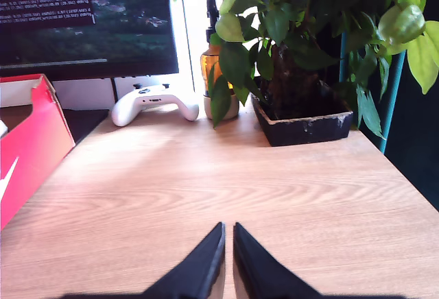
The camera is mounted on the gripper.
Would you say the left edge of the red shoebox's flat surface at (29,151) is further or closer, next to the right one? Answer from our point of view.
closer
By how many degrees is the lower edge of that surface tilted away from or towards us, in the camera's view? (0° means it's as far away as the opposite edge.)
1 degree towards
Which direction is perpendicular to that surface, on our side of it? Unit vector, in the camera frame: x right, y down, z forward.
x=1.00, y=0.00, z=-0.02
